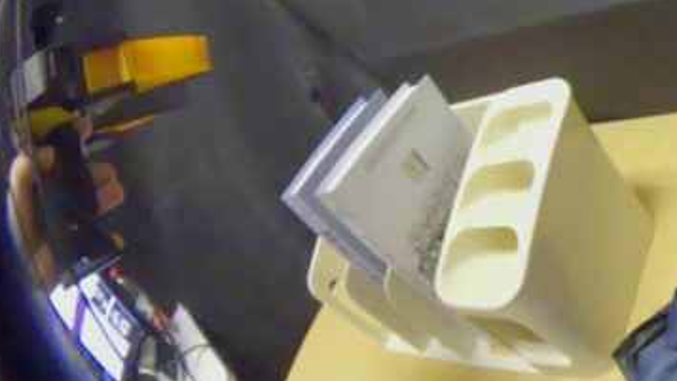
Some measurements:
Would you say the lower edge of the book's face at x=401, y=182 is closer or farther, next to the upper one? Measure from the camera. closer
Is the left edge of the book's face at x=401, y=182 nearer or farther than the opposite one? nearer
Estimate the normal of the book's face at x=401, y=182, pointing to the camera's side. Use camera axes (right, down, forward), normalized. [0.49, -0.12, -0.86]
